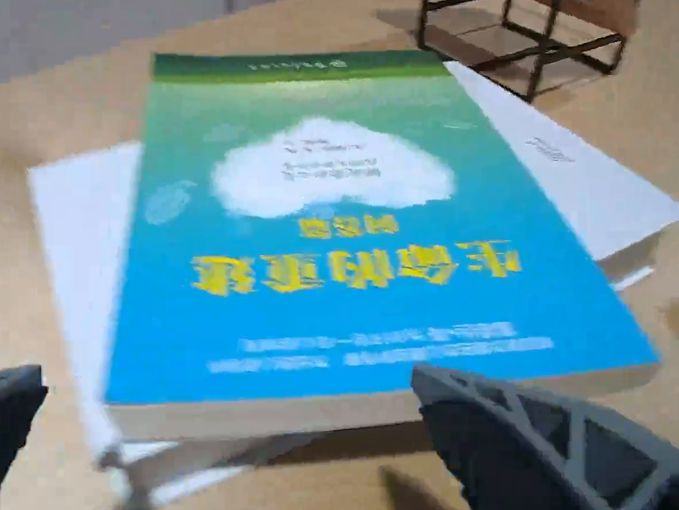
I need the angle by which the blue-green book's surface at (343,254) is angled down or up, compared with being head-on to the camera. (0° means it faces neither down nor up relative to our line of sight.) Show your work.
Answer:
Normal (right, down, forward): [0.08, -0.72, -0.69]
Result: 46 degrees up.
